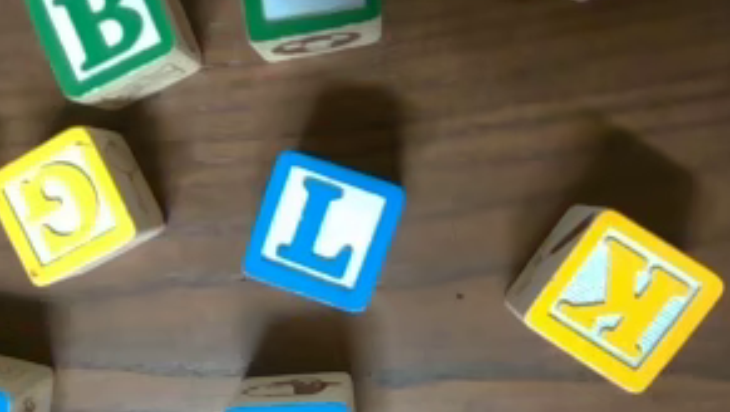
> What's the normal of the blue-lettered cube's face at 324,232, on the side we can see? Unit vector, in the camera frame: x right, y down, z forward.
[0.00, 0.02, -1.00]
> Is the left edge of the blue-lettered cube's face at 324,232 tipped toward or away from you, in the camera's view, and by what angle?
3 deg away
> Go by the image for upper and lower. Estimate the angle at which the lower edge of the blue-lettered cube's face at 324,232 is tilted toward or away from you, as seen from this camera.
3 deg away
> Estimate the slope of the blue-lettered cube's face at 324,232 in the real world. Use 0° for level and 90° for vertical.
0 deg
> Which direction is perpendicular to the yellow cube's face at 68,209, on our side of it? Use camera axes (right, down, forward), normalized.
[0.00, 0.03, -1.00]
